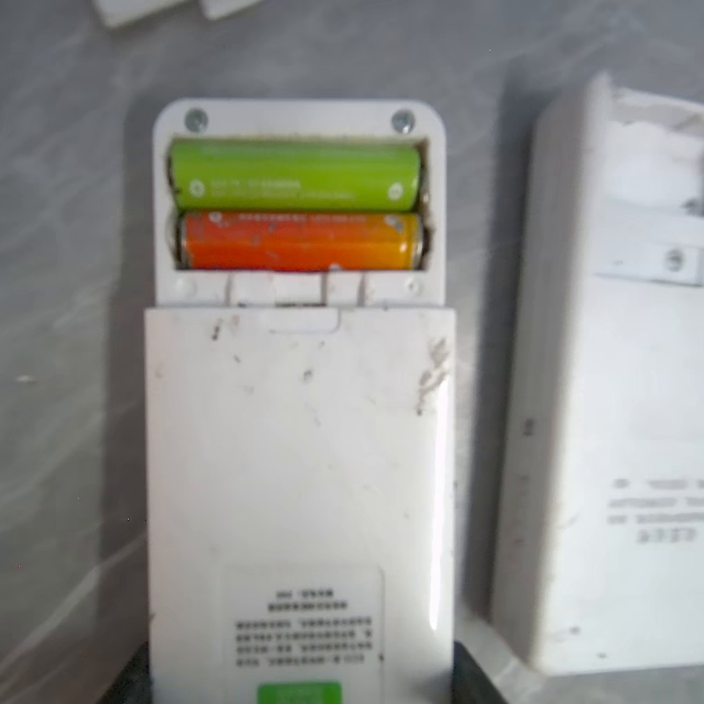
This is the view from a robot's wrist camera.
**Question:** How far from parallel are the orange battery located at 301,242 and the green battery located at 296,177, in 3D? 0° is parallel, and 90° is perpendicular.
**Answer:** 2 degrees

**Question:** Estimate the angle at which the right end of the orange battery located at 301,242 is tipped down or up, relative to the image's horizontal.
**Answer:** 0 degrees

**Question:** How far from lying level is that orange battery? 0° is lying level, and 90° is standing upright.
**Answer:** 8 degrees

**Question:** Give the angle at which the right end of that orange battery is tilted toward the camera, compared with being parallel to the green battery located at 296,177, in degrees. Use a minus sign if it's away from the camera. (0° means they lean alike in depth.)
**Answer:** 2

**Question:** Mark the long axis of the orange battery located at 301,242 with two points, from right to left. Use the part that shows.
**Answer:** 423,243 and 179,242

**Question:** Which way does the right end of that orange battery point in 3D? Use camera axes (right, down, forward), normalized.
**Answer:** (0.99, 0.00, 0.16)

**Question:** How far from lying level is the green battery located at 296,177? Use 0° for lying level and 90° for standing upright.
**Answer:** 6 degrees

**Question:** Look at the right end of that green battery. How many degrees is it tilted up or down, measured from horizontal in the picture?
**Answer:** 0 degrees

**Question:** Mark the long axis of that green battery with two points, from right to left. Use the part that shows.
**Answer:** 421,177 and 170,177

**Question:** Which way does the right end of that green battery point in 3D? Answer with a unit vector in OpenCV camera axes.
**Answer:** (0.98, -0.03, 0.19)

